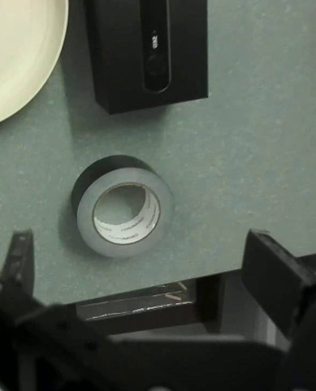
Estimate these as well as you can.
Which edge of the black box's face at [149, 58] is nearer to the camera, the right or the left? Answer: Left.
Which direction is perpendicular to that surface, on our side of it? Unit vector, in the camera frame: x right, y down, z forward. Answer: x=0.30, y=0.37, z=-0.88
